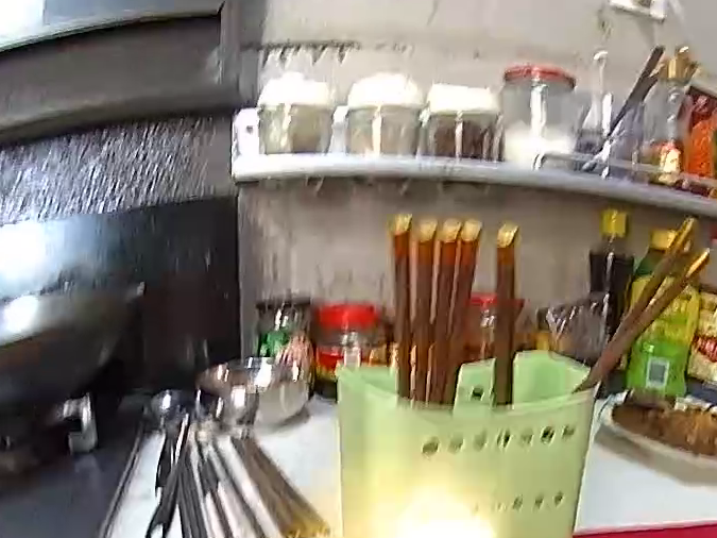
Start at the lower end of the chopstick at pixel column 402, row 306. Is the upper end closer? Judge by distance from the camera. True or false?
True.
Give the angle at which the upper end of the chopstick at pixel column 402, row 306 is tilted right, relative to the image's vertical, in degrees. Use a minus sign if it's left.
-1
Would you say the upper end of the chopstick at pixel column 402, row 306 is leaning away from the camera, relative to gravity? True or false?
False.
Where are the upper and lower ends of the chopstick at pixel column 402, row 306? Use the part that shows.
column 400, row 214 and column 404, row 399
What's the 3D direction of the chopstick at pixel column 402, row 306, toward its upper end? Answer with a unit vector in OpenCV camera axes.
[-0.07, -0.77, -0.64]
